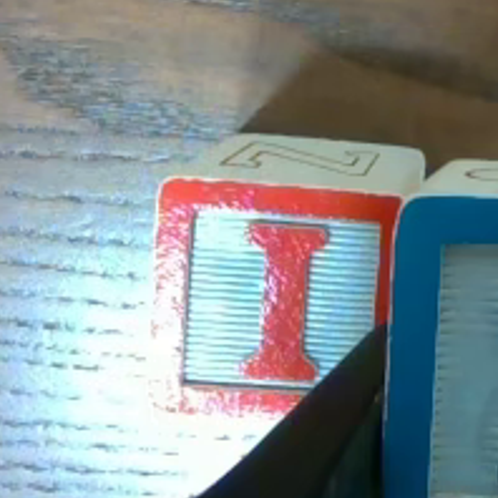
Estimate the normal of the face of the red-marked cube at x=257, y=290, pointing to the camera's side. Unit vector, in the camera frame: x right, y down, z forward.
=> (-0.28, 0.29, -0.91)
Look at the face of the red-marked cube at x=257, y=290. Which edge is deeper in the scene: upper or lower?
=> Lower
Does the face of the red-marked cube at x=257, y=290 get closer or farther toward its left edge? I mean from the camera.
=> Farther
